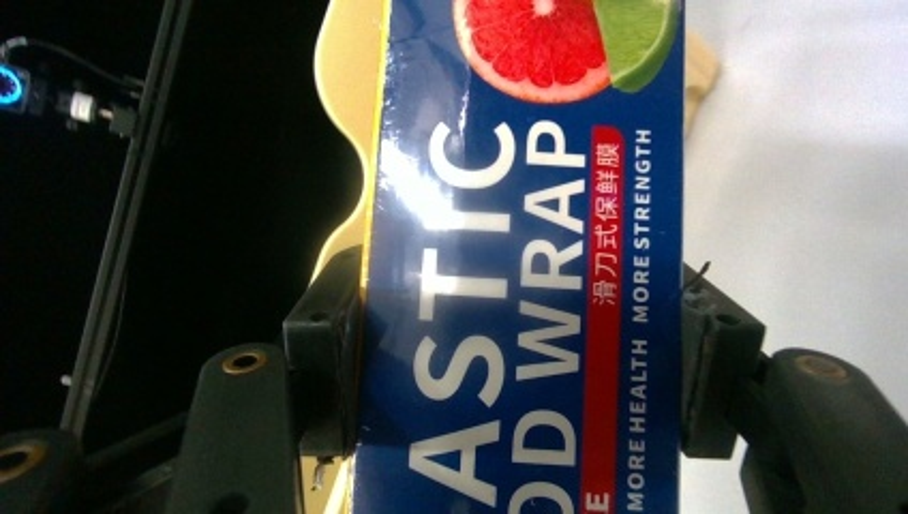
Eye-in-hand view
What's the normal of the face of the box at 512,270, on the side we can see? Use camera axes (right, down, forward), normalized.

(-0.05, -0.10, -0.99)

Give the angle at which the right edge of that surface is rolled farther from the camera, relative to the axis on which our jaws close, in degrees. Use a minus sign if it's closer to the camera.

-3

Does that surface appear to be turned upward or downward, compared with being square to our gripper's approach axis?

Up

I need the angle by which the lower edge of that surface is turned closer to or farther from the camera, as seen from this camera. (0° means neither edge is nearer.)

4 degrees closer

